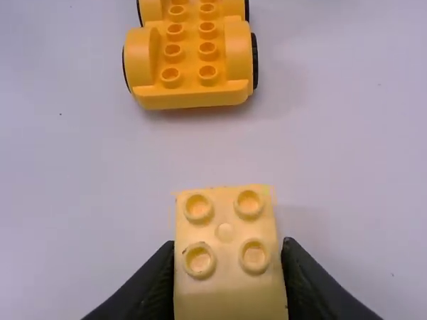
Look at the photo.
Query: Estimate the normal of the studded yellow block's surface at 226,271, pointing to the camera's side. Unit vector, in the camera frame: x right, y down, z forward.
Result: [-0.01, -0.48, -0.88]
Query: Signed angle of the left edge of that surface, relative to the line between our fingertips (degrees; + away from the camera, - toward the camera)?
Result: -3
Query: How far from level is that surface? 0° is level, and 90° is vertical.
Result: 4 degrees
